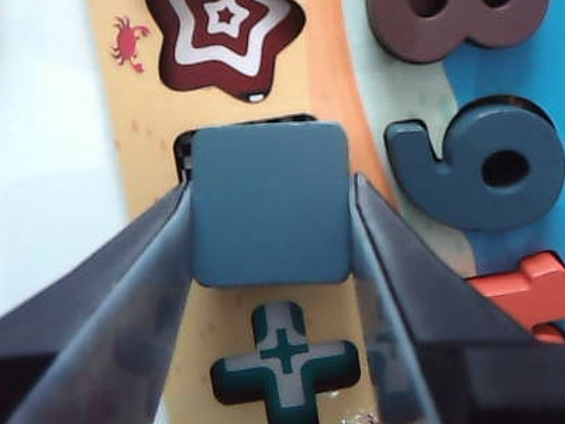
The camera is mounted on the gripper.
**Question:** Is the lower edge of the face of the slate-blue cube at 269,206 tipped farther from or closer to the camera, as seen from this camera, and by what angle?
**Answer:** 4 degrees farther

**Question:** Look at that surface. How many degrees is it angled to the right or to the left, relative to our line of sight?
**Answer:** 6 degrees left

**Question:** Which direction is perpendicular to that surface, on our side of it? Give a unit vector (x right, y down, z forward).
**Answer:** (-0.08, 0.07, -0.99)

